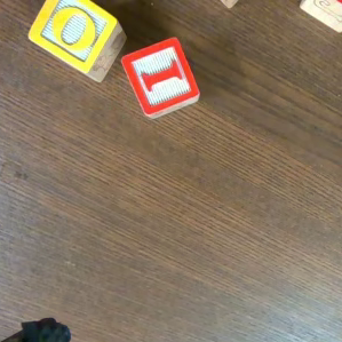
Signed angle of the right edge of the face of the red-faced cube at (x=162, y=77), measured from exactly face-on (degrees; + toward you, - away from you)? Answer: 4
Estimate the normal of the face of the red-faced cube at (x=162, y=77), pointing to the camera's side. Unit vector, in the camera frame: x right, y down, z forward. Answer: x=-0.05, y=0.08, z=-1.00
